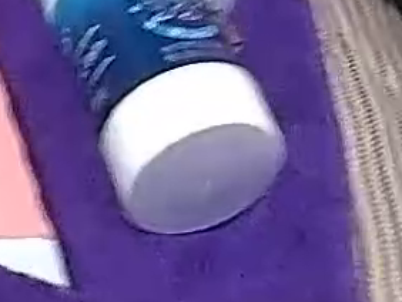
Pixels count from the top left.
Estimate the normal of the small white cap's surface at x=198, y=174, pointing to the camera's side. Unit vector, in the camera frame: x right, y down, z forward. x=0.34, y=0.74, z=-0.58
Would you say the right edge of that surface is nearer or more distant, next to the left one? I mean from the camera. more distant
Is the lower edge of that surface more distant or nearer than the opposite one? more distant
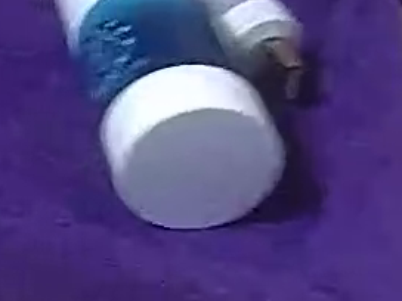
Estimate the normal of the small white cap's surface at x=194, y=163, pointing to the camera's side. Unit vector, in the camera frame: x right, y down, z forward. x=0.23, y=0.61, z=-0.75
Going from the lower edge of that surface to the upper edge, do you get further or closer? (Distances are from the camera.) closer
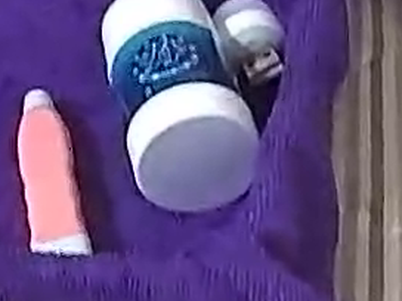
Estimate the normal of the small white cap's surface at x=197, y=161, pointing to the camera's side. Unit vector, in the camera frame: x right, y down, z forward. x=0.16, y=0.59, z=-0.79
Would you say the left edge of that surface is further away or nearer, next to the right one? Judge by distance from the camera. nearer
